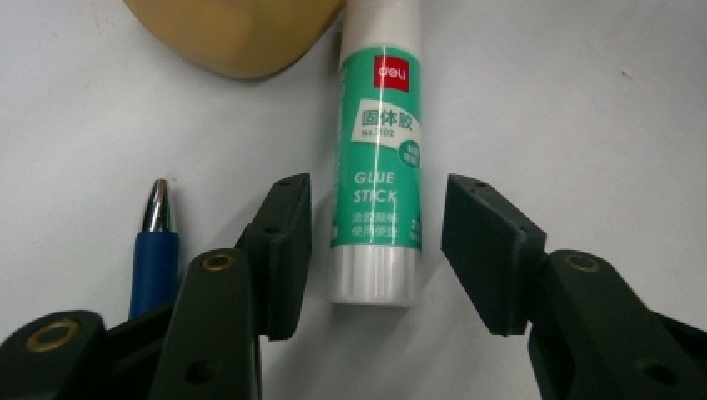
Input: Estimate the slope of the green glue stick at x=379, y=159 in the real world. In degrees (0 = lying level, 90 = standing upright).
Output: 1°
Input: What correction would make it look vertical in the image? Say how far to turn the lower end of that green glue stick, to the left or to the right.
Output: 0°
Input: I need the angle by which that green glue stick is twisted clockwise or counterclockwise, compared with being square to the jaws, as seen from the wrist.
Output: CW by 2°
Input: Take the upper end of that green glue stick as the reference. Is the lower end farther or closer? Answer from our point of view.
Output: closer
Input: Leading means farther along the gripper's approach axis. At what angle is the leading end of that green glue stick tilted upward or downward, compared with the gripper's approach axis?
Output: up by 59°
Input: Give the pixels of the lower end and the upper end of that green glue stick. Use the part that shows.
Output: x=378, y=304 and x=380, y=0
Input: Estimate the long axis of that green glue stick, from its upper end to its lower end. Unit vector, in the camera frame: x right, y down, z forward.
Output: (-0.02, 0.97, -0.23)
